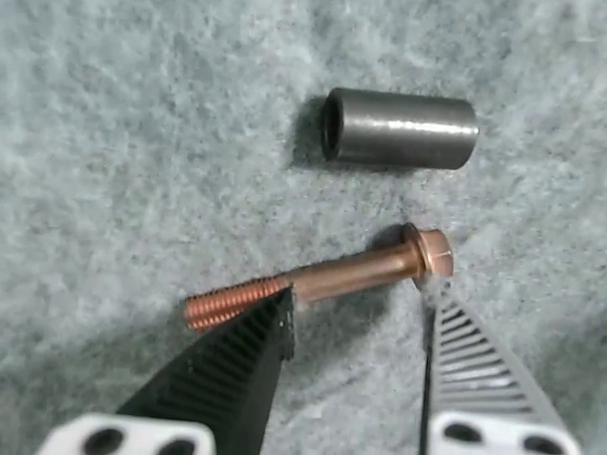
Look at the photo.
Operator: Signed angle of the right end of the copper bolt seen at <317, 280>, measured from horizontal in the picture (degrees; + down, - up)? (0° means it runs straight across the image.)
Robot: -13
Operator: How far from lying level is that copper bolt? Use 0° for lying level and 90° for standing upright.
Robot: 3°
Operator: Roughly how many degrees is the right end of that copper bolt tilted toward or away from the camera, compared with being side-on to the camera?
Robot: away from the camera by 6°
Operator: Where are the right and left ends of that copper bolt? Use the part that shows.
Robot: <450, 250> and <182, 310>
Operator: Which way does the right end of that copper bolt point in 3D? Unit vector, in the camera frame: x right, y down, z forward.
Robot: x=0.97, y=-0.20, z=0.09
